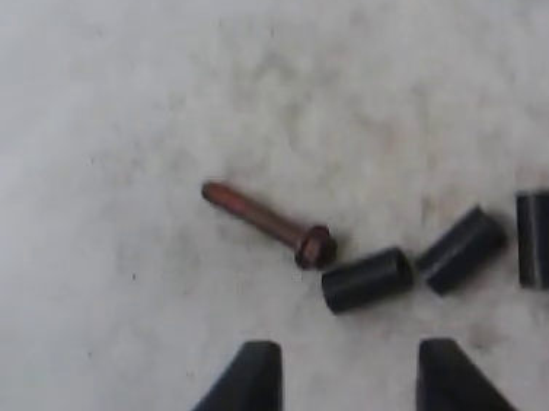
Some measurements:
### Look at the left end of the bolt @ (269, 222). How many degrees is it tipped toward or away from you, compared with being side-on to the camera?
36° away from me

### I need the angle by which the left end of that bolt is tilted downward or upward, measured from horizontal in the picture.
29° upward

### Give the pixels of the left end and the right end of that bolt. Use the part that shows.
(203, 185) and (334, 258)

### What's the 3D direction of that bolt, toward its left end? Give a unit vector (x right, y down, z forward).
x=-0.71, y=-0.38, z=0.59

